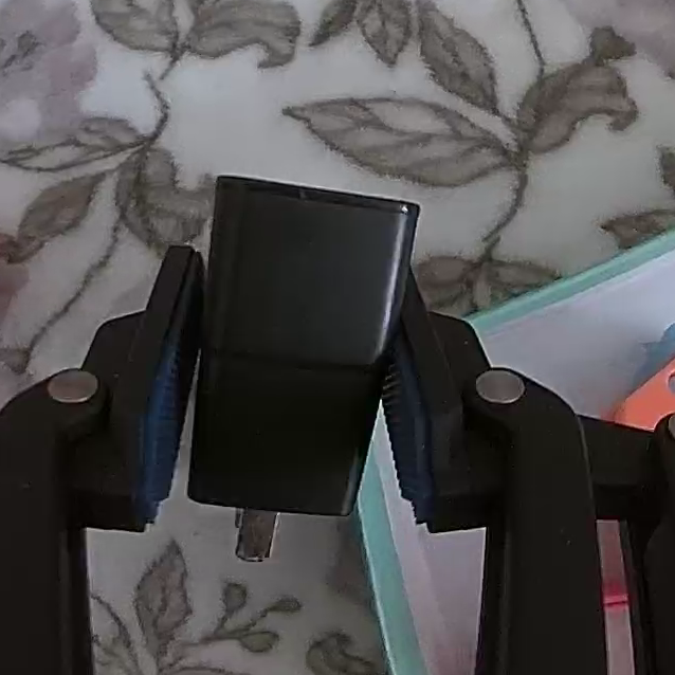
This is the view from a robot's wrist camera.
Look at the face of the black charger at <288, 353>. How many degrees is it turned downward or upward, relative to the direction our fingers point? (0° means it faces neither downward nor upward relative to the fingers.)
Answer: 17 degrees up
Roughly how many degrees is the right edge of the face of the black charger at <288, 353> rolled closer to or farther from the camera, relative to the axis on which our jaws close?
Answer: 4 degrees closer
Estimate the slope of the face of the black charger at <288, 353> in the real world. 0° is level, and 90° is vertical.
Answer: 26 degrees
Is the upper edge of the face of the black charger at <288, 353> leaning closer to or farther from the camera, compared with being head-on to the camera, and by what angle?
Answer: 21 degrees closer
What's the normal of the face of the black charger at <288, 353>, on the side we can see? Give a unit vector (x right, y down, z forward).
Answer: (0.03, 0.33, -0.94)
